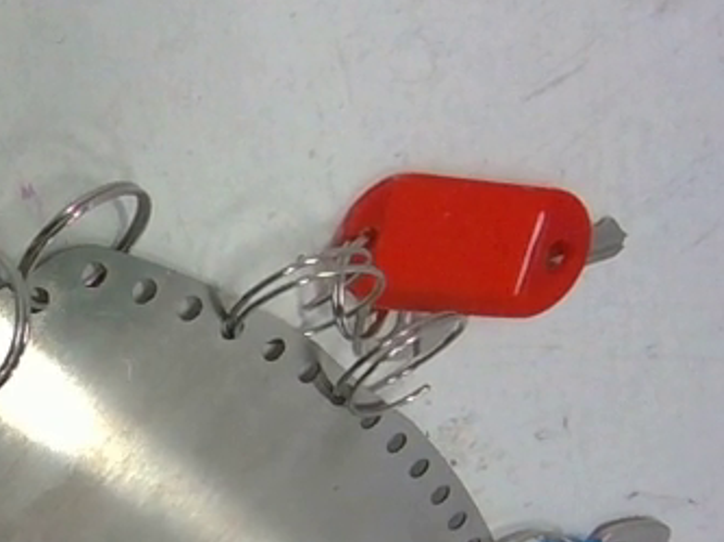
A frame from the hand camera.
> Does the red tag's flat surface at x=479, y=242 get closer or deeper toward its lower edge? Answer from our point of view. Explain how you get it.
Normal (right, down, forward): x=0.66, y=0.20, z=-0.73
Result: deeper
